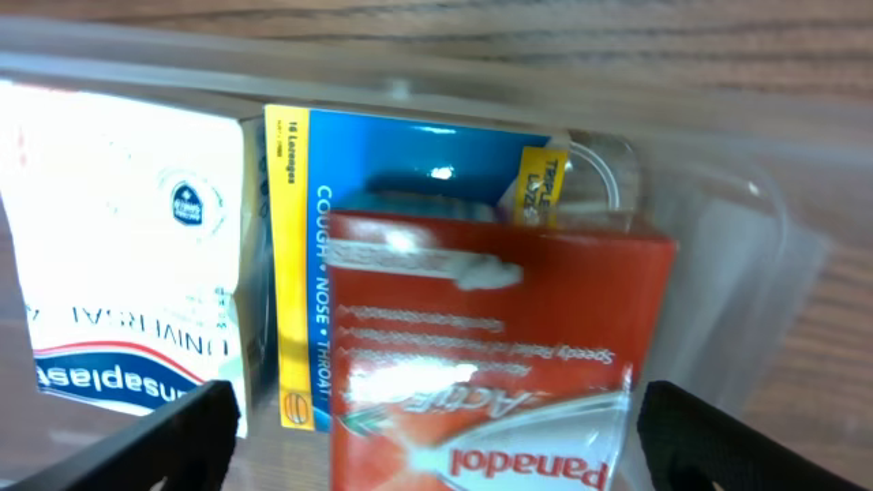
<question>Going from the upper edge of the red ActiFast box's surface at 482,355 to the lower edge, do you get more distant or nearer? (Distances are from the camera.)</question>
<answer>More distant</answer>
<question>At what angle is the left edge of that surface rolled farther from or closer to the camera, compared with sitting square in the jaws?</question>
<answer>Farther from the camera by 1°</answer>
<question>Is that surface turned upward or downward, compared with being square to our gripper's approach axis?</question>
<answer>Upward</answer>
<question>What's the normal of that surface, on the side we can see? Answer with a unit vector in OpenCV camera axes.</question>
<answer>[-0.02, 0.26, -0.97]</answer>
